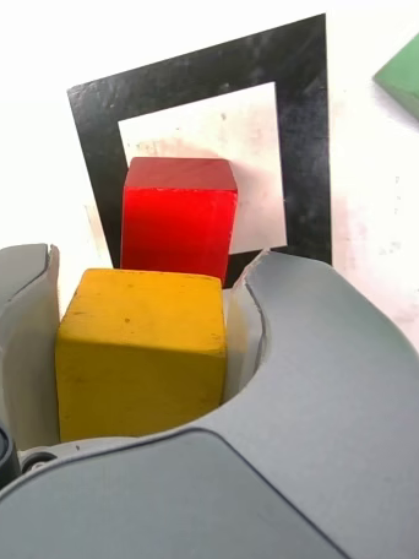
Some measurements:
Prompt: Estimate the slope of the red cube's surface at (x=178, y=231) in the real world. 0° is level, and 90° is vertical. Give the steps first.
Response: Normal (right, down, forward): (0.01, 0.47, -0.88)
Up: (0.05, 0.49, -0.87)
Result: 3 degrees

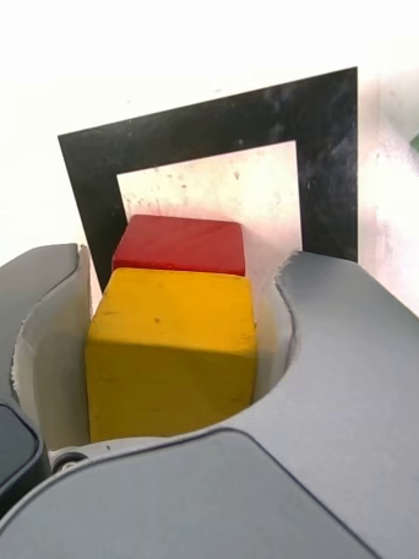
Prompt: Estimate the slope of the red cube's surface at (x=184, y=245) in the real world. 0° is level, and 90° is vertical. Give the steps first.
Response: Normal (right, down, forward): (0.10, -0.88, -0.46)
Up: (-0.03, 0.48, -0.88)
Result: 89 degrees

